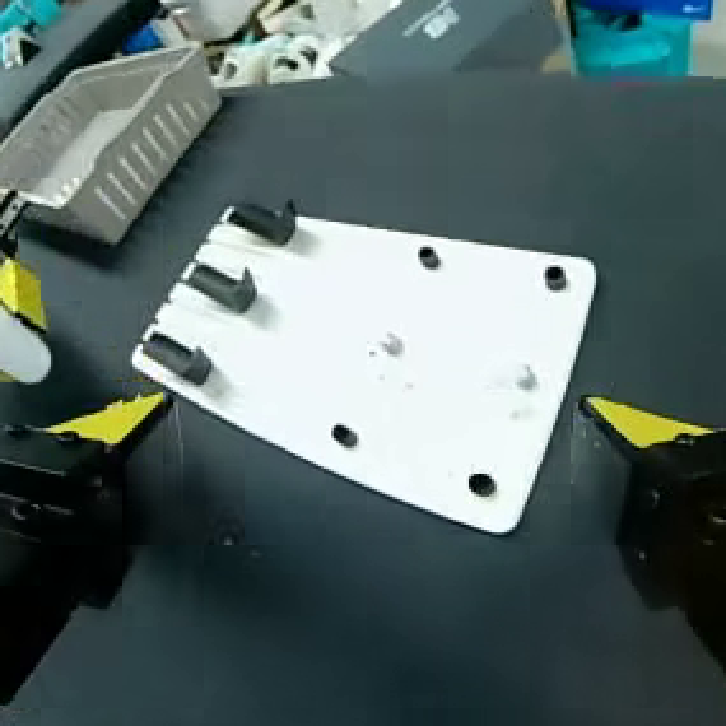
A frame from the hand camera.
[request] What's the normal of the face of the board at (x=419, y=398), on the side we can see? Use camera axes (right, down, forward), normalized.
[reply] (-0.38, -0.41, -0.83)
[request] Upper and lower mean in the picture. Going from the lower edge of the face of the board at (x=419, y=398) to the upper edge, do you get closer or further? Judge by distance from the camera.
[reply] further
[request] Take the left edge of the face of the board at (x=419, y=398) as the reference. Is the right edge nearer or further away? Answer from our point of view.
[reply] nearer
